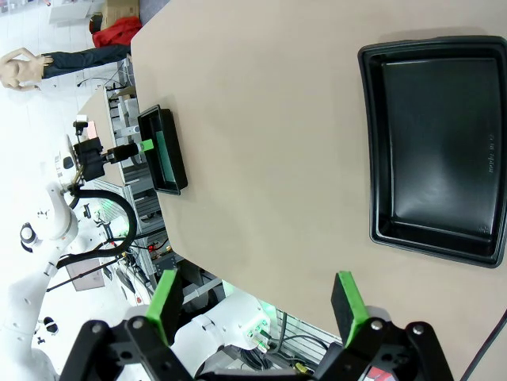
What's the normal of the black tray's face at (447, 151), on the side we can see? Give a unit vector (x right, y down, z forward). [-0.72, 0.29, -0.63]
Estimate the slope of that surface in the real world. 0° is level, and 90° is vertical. 0°.
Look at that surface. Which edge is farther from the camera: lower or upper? The lower edge.
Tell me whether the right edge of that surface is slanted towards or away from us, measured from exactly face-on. Towards us.
